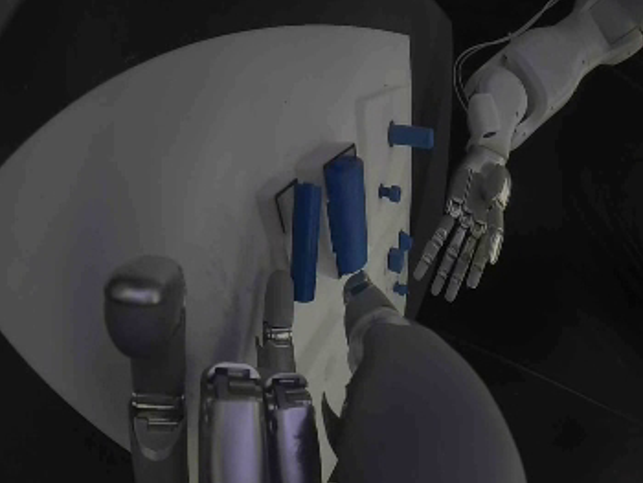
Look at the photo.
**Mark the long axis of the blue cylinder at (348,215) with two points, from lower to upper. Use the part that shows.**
(353,273) and (343,156)

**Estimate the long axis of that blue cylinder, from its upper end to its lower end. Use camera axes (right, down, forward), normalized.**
x=0.15, y=0.88, z=0.45

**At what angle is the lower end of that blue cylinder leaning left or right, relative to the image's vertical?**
5 degrees right.

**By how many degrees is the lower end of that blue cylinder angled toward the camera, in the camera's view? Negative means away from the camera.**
-24

